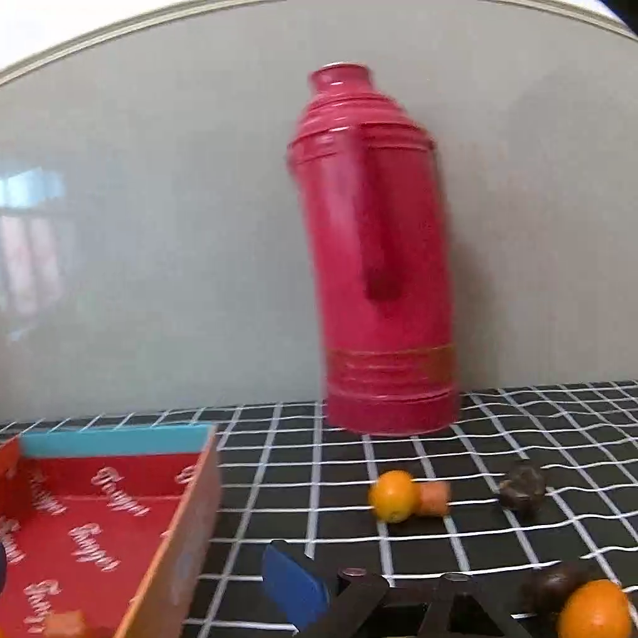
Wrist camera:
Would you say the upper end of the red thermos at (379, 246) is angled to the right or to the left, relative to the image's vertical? left
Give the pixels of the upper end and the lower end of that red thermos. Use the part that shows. (333, 63) and (396, 435)
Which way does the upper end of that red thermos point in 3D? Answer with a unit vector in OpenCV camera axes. [-0.12, -0.98, -0.15]
